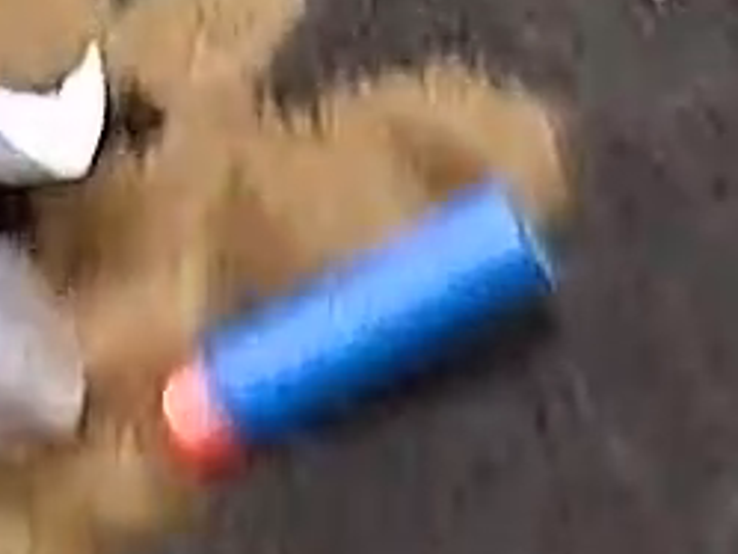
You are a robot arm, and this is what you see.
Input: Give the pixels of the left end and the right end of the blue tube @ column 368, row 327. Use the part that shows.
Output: column 200, row 419 and column 534, row 233
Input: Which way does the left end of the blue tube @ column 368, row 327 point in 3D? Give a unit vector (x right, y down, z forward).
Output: x=-0.86, y=0.49, z=0.13
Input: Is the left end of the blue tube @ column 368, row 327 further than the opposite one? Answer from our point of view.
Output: yes
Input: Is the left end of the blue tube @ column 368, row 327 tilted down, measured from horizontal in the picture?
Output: yes
